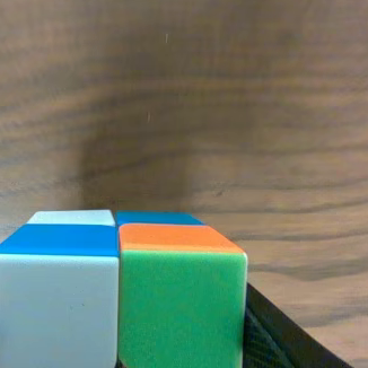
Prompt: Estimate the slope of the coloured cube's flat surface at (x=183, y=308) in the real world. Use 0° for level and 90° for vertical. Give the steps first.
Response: Normal (right, down, forward): (0.24, 0.04, -0.97)
Up: (0.26, 0.10, -0.96)
Result: 3 degrees

